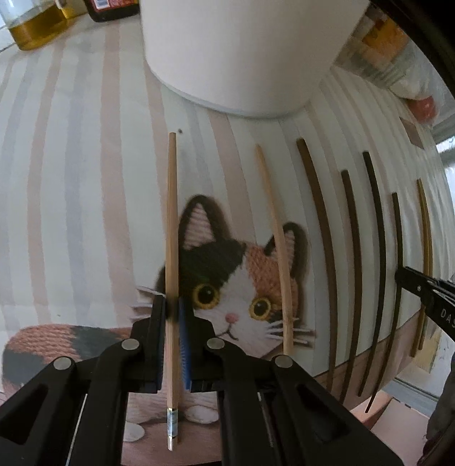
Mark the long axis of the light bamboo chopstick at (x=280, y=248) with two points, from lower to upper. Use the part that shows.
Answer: (x=288, y=355) and (x=256, y=145)
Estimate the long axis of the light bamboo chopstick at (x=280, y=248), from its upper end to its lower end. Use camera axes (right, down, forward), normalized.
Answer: (0.16, 0.98, -0.11)
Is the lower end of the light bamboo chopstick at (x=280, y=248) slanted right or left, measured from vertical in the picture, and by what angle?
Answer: right by 9 degrees
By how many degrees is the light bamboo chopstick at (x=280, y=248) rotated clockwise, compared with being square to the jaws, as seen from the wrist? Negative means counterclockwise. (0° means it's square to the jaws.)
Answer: -9
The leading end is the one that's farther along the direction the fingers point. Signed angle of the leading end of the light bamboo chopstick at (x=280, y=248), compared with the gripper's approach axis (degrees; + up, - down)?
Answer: 69
